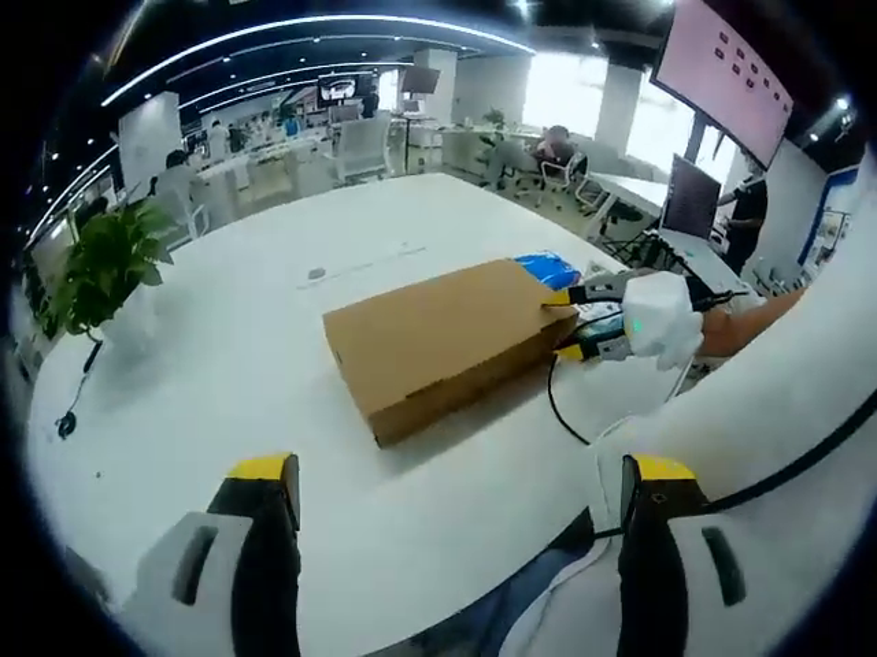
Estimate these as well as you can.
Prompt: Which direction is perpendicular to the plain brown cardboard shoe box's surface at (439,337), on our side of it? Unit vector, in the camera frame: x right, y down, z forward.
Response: (0.03, -0.70, -0.71)

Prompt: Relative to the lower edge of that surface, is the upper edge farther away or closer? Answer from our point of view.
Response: Farther away

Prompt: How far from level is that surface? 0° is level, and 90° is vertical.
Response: 1°

